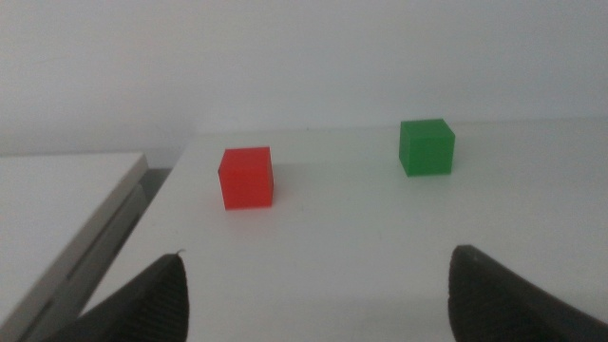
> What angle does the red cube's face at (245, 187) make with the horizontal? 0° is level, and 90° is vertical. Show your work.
Normal (right, down, forward): [0.04, 0.52, -0.85]
Up: [-0.05, -0.87, -0.48]
Result: 87°
